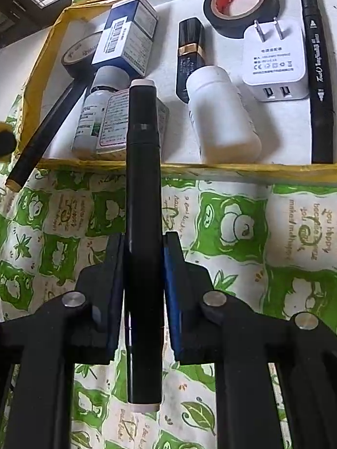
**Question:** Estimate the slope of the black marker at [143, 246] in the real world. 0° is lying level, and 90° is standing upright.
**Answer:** 1°

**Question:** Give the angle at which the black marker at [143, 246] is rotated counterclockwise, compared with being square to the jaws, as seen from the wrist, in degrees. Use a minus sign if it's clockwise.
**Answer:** 1

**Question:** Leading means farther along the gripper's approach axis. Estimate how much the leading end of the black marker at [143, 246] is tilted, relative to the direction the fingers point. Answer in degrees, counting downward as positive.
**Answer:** -50

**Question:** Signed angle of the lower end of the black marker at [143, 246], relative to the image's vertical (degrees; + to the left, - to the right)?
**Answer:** -1

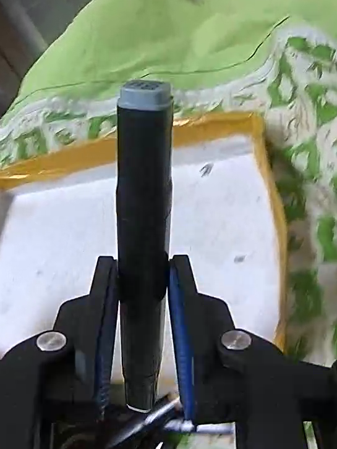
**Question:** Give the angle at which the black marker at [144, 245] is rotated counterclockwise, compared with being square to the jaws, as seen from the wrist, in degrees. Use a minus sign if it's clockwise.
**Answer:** -1

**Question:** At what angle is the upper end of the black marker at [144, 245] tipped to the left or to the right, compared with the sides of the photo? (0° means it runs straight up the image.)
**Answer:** 2° right

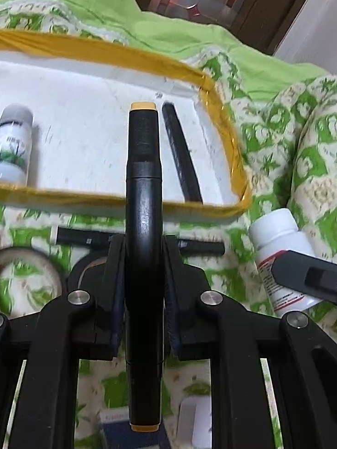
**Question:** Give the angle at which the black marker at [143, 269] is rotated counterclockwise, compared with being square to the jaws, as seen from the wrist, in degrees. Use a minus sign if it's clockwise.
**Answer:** 1

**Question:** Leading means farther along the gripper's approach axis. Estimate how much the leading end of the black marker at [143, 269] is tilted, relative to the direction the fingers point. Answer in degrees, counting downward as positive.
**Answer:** -59

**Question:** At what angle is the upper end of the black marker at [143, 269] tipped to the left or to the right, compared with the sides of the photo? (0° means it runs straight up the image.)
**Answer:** 1° left

